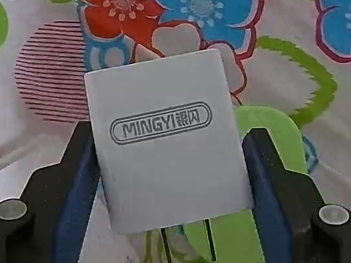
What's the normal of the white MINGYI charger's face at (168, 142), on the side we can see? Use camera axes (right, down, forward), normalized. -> [0.04, 0.00, -1.00]
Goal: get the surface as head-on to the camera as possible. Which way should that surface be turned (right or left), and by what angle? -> turn it left by 1 degree
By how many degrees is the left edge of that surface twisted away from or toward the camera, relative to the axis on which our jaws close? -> toward the camera by 1 degree
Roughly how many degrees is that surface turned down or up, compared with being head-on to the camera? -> down by 1 degree
